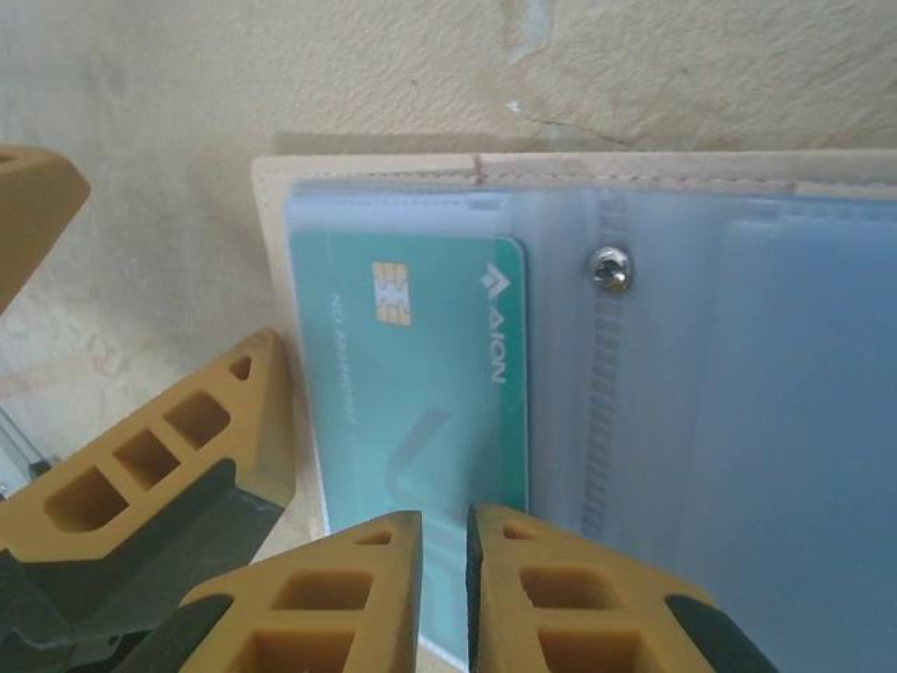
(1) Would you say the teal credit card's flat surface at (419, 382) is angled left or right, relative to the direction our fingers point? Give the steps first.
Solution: Normal (right, down, forward): [-0.61, 0.28, -0.75]
Fingers: [0.01, -0.46, 0.89]
Result: left
